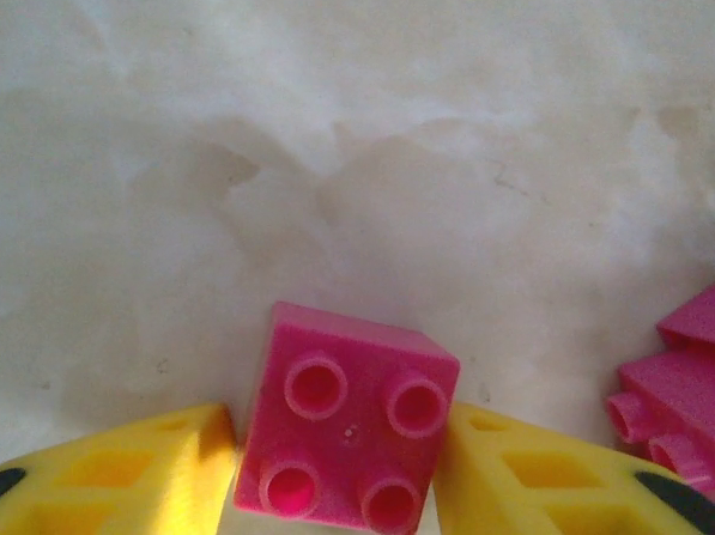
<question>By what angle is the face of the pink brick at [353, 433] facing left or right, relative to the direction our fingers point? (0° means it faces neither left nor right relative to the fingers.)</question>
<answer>right by 3°</answer>
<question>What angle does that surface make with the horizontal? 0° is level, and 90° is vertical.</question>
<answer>5°</answer>
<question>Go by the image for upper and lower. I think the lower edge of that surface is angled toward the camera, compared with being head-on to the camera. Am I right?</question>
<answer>no</answer>
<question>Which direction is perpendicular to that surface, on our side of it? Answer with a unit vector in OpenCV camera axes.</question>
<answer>[0.10, 0.13, -0.99]</answer>
